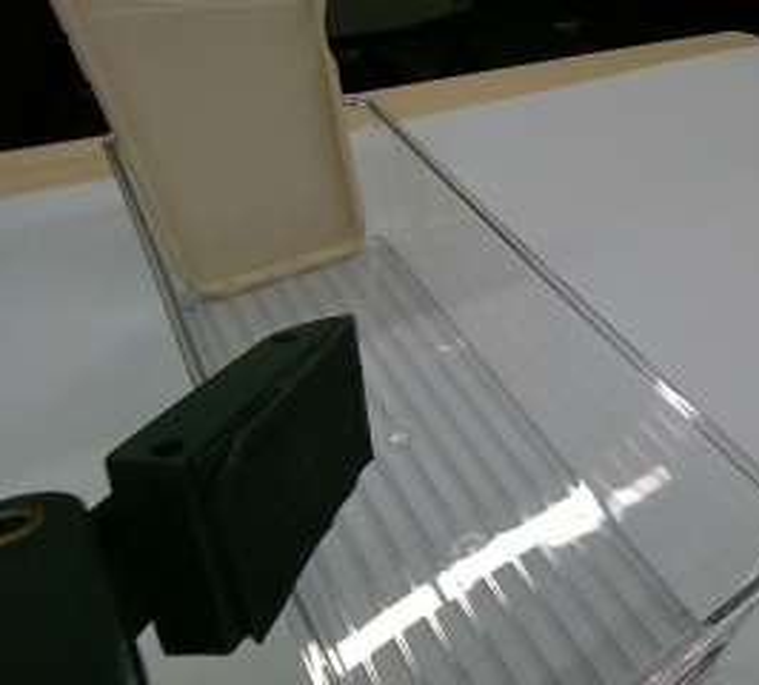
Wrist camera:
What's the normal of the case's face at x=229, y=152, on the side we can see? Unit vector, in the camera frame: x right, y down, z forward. (0.39, 0.55, -0.74)
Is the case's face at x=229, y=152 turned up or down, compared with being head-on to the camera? Down
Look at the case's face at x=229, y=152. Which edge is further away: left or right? The right edge
